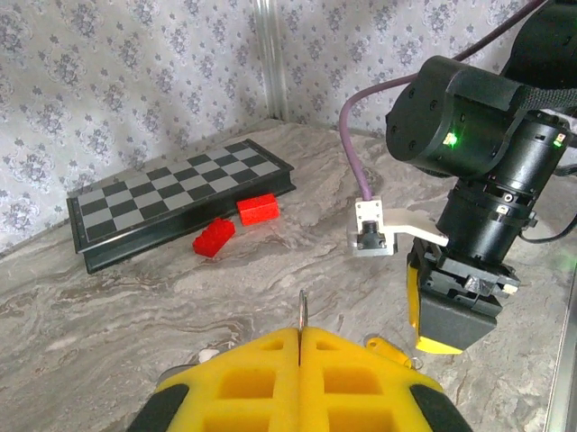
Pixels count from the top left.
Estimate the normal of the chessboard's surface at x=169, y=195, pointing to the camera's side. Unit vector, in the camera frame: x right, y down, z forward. x=-0.10, y=-0.81, z=-0.58
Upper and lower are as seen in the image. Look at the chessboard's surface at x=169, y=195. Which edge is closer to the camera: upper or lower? lower
